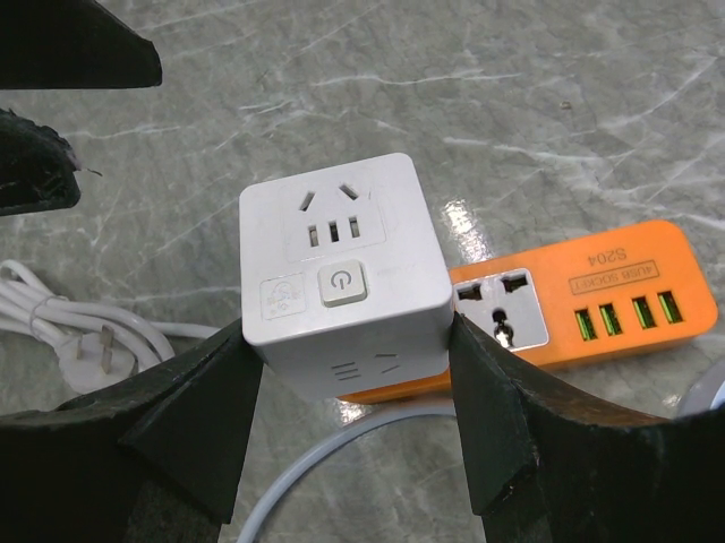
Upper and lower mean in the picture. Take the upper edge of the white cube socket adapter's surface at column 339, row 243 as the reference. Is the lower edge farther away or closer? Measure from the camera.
Closer.
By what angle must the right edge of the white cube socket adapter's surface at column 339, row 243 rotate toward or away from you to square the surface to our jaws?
Turn it 7 degrees away from me.
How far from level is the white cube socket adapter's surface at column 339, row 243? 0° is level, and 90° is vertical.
15 degrees.
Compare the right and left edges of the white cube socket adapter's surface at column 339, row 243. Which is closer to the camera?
Right.
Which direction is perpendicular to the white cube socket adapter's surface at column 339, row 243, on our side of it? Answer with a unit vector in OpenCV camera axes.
[-0.14, -0.49, -0.86]
